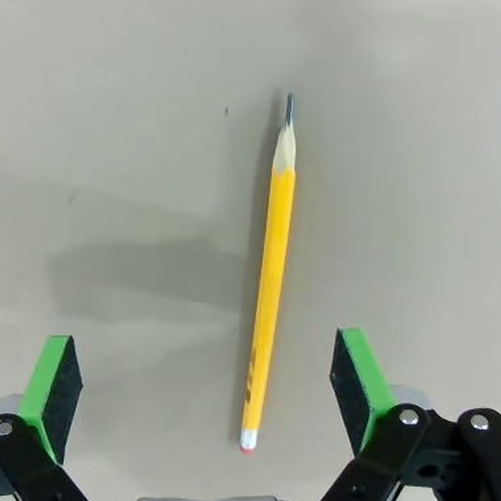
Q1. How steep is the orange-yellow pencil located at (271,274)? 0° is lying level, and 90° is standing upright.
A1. 1 degree

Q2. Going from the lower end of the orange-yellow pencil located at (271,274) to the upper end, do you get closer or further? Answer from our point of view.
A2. Closer

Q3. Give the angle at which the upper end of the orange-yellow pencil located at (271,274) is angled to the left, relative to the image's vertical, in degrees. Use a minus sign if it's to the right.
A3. -7

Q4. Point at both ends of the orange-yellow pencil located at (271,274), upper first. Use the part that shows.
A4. (290,94) and (245,452)

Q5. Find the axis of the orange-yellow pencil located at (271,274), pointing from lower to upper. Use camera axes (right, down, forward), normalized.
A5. x=0.08, y=-0.88, z=-0.46

